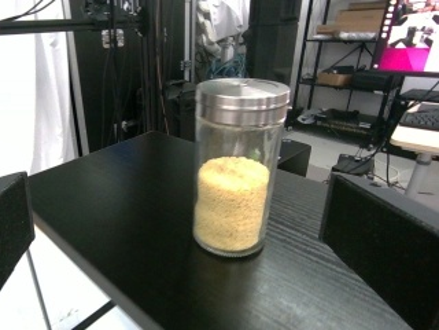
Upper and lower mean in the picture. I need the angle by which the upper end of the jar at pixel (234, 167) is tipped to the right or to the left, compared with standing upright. To the left by 2°
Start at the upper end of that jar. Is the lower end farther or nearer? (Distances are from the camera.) Farther
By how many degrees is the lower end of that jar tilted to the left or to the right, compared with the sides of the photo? To the left by 5°
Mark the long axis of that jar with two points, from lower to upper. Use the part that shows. (226, 256) and (241, 78)
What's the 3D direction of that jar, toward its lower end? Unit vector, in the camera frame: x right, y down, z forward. (-0.06, 0.92, 0.39)
